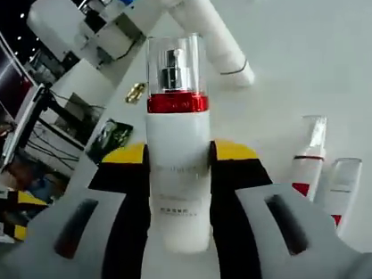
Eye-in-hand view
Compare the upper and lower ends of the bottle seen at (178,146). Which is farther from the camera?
the lower end
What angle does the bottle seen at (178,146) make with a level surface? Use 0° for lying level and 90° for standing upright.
36 deg
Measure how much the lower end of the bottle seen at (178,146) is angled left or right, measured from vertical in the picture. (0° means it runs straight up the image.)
1 deg right
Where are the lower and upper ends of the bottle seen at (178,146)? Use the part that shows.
(181,253) and (176,34)
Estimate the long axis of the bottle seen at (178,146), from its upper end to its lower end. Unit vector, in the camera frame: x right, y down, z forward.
(0.02, 0.98, 0.22)
